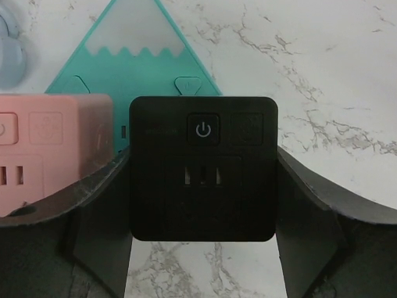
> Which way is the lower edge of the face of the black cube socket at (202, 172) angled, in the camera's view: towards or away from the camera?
away from the camera
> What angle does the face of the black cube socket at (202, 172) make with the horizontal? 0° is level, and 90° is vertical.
15°
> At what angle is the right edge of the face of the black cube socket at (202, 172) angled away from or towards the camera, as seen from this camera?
1° towards the camera
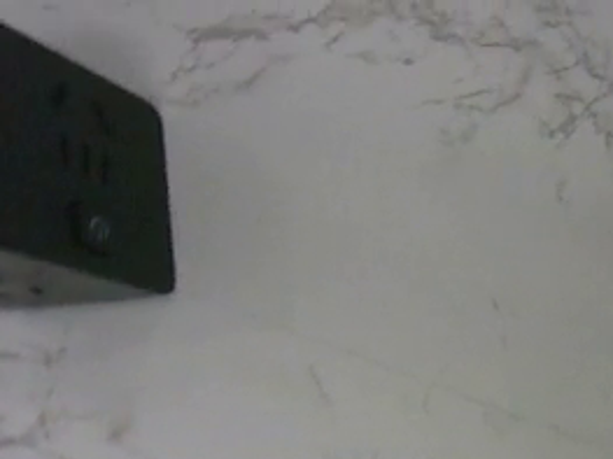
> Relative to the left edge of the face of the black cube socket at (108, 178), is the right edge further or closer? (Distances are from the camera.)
further
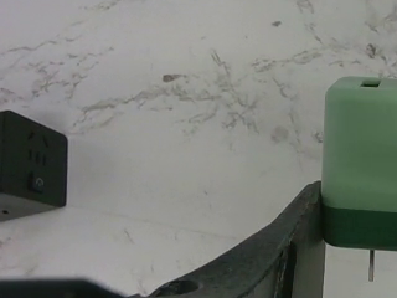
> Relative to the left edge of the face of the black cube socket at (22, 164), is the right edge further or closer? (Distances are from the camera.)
further
